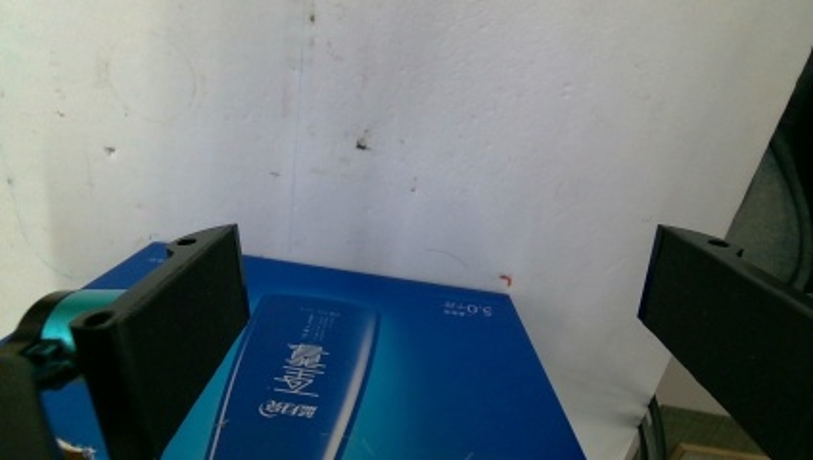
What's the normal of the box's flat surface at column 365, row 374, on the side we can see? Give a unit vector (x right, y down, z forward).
x=0.19, y=-0.92, z=-0.35
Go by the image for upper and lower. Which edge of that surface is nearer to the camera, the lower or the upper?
Lower.
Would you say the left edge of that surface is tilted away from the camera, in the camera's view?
No.
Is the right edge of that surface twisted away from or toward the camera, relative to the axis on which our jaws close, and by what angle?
Away by 11°.
